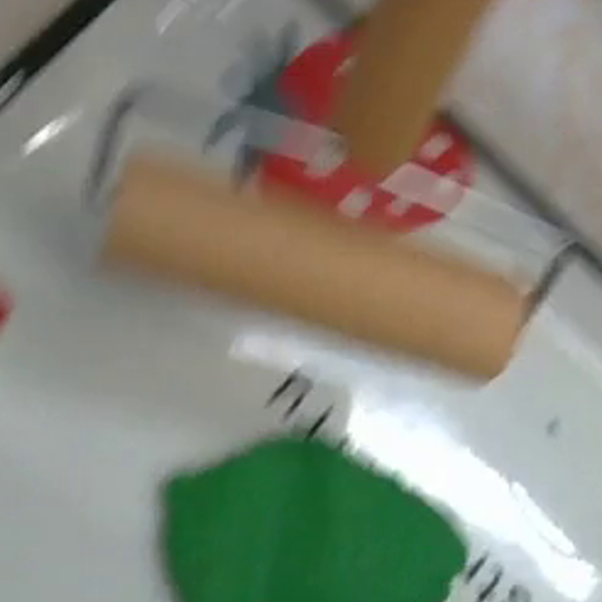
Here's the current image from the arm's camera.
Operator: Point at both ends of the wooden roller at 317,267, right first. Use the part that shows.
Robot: 517,340 and 116,196
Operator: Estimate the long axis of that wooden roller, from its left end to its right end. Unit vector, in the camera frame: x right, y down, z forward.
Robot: (0.93, 0.33, 0.16)
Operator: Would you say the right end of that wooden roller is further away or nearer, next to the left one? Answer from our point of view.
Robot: Further away.
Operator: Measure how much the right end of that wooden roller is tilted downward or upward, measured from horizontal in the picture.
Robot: 20° downward.
